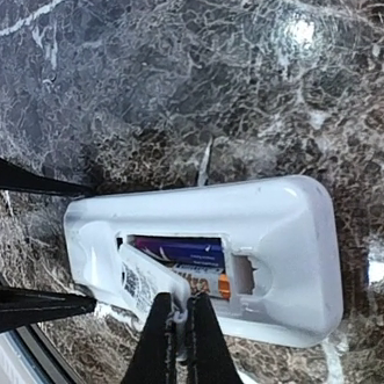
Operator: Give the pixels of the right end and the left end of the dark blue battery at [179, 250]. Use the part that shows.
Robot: [226, 255] and [132, 244]
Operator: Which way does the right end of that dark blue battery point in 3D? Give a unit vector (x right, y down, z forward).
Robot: [0.74, -0.02, -0.67]
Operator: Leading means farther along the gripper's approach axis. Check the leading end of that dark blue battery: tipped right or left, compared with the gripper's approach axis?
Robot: Left.
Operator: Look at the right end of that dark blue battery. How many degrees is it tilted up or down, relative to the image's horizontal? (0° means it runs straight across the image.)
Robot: 7° down.
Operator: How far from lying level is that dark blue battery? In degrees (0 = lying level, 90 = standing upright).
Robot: 1°.
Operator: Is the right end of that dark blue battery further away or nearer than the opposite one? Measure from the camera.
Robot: Nearer.
